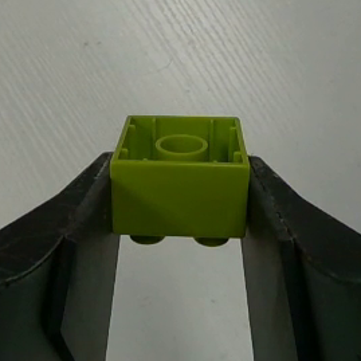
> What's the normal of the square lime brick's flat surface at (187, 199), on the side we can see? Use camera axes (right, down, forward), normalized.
x=-0.04, y=0.45, z=-0.89
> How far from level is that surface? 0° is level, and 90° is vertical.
30 degrees
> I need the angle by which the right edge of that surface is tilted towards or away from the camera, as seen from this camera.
2 degrees towards
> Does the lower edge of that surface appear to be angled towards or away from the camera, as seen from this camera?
Away
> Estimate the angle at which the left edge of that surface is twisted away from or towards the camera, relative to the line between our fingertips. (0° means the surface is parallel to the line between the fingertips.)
1 degree away
